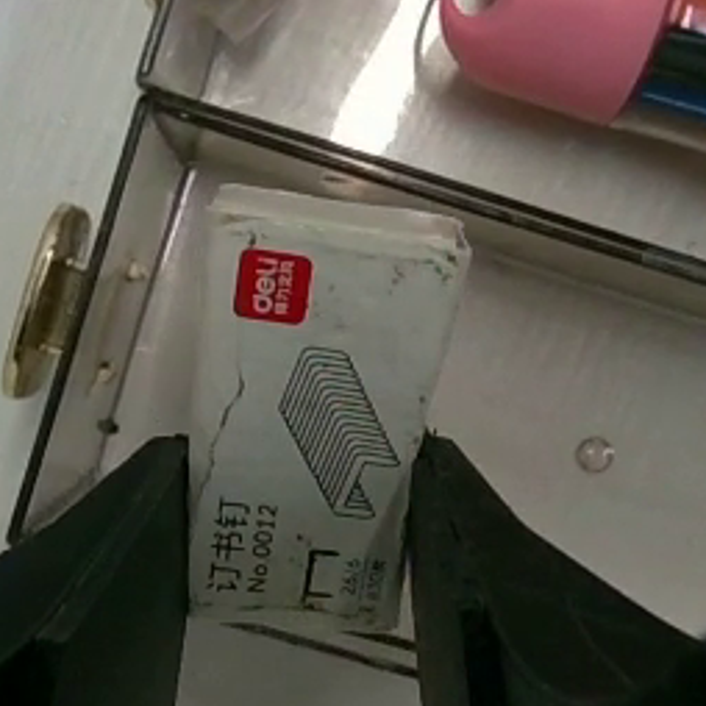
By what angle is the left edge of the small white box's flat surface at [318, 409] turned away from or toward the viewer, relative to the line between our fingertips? toward the viewer by 1°
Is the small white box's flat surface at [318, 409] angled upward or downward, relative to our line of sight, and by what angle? downward by 28°
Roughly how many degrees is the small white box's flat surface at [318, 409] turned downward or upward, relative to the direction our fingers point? upward by 26°
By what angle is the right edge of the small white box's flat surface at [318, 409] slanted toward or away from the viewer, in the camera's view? 0°
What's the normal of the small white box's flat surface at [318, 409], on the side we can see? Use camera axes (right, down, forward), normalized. [0.03, 0.43, -0.90]
